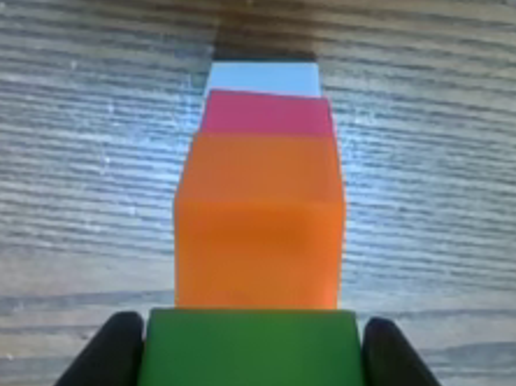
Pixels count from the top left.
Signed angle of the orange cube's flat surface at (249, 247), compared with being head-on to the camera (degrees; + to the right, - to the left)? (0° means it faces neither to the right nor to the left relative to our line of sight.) -3
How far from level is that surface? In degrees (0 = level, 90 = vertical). 4°
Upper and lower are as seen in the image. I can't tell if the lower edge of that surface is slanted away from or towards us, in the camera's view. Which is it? Away from us
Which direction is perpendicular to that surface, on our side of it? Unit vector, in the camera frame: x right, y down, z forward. (-0.03, 0.39, -0.92)
